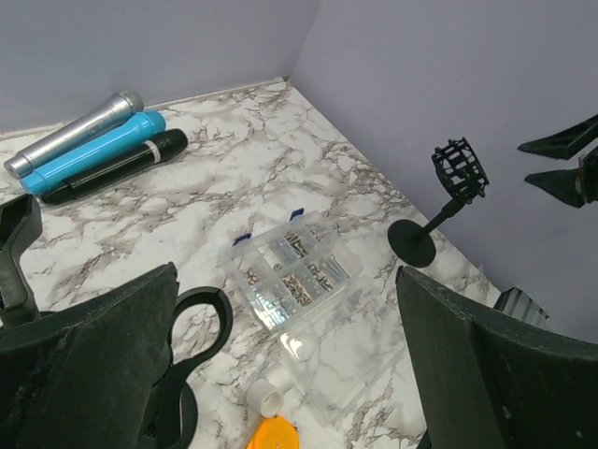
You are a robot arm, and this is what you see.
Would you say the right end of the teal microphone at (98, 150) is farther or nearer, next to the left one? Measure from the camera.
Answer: farther
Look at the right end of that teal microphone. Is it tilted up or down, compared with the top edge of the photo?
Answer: up
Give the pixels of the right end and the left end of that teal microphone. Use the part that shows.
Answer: (163, 117) and (24, 188)
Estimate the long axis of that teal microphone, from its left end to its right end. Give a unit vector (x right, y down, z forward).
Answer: x=0.52, y=-0.57, z=0.64
